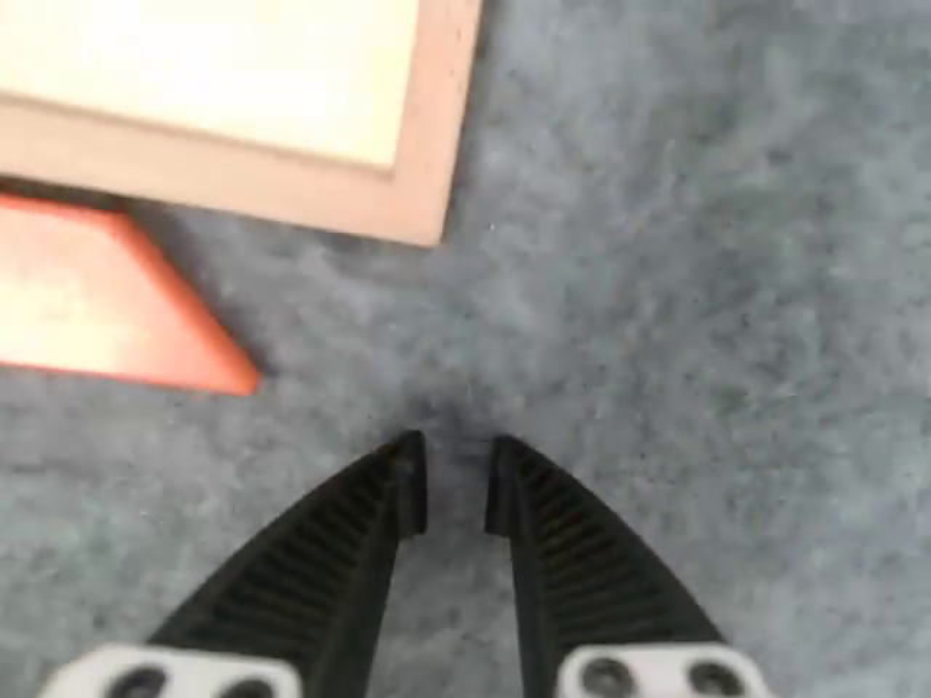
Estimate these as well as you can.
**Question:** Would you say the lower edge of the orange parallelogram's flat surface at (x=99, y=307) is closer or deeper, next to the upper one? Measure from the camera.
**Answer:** Deeper.

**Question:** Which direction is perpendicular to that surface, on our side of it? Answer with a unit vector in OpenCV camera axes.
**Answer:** x=0.12, y=0.21, z=-0.97

